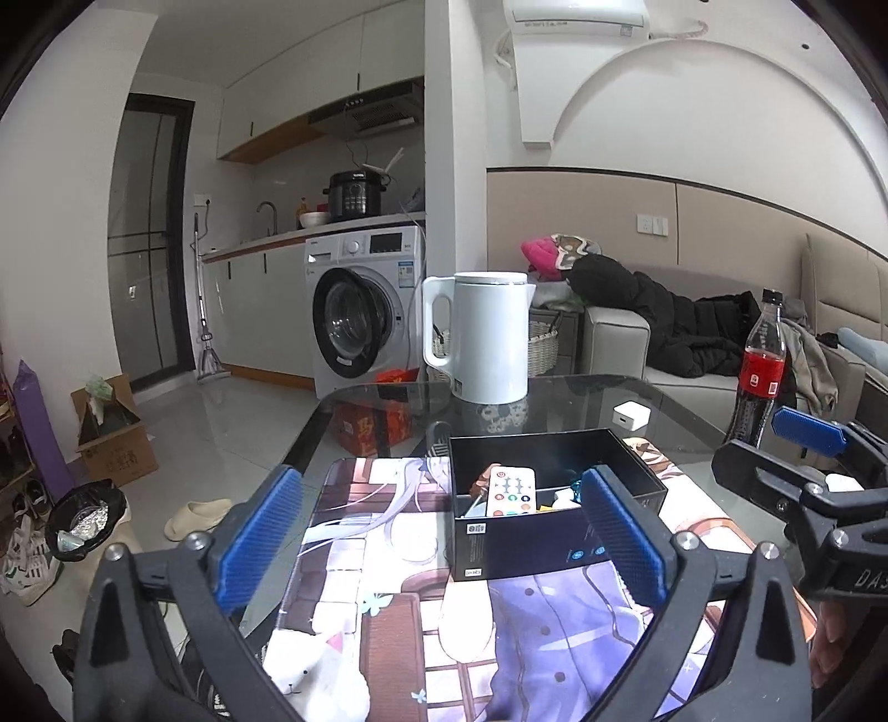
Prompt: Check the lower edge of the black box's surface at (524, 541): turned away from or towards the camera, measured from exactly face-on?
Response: away from the camera

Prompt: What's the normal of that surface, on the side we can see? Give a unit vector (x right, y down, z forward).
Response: x=0.05, y=0.24, z=-0.97

